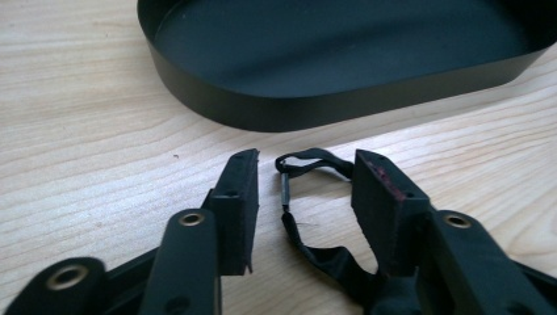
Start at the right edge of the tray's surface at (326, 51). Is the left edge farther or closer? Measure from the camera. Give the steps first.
Normal (right, down, forward): x=0.10, y=-0.49, z=-0.87
Result: Closer
